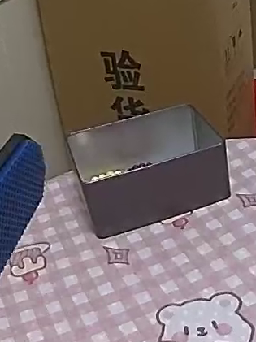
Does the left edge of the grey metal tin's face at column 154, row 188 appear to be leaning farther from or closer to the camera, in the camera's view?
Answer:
closer
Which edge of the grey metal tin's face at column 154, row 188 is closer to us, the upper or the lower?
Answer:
upper
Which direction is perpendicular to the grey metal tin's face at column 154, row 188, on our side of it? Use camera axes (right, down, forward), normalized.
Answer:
x=0.28, y=0.50, z=-0.82
